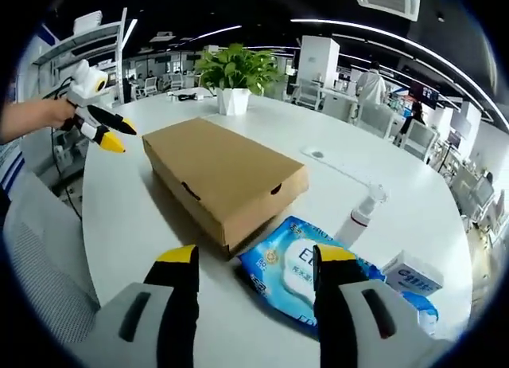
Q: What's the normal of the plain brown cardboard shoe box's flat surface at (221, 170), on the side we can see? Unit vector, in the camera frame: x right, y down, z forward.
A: [0.05, -0.75, -0.65]
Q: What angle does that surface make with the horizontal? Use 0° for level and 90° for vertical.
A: 2 deg
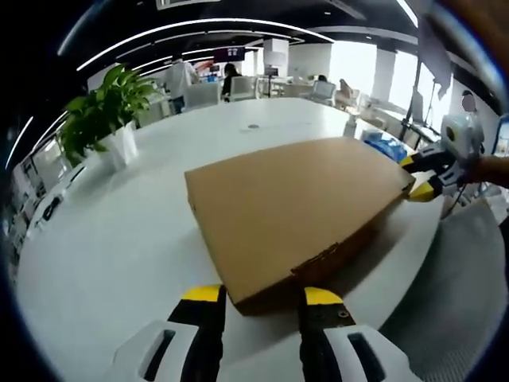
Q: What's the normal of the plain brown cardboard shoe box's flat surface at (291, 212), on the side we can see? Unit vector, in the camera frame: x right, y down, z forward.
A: [-0.03, -0.75, -0.66]
